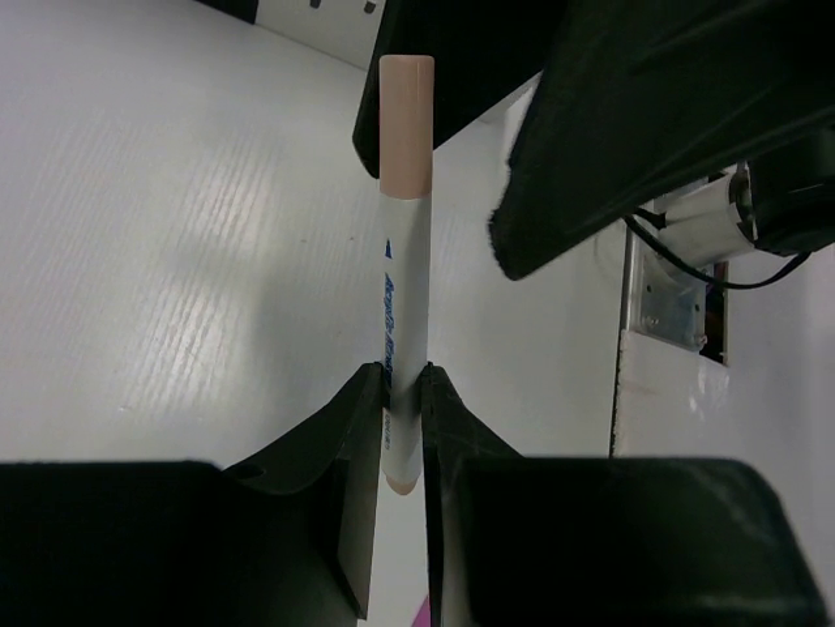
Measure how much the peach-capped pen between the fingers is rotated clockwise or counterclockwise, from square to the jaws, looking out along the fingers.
3 degrees clockwise
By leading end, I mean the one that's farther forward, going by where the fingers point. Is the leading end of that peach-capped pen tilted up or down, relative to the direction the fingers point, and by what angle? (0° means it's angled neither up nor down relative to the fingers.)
63 degrees up
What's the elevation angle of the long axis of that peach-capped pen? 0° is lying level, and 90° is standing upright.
32 degrees
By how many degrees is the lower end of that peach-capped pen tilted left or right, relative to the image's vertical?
1 degree left
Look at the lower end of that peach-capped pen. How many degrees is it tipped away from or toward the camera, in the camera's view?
22 degrees away
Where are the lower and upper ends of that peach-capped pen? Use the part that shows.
column 400, row 494 and column 410, row 55
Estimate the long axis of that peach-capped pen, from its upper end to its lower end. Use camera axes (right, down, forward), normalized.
x=-0.03, y=0.92, z=0.38
